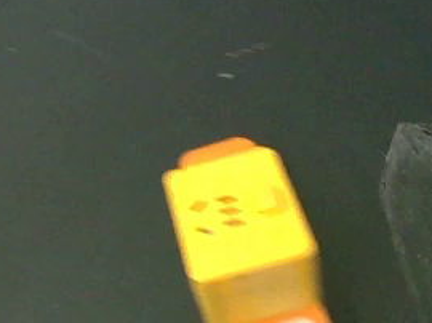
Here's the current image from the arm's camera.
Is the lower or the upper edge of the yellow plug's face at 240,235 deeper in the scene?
the upper edge
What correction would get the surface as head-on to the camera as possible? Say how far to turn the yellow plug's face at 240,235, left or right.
turn it 6 deg right
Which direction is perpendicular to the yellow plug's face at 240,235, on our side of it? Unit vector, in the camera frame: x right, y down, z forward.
(-0.12, -0.50, -0.86)
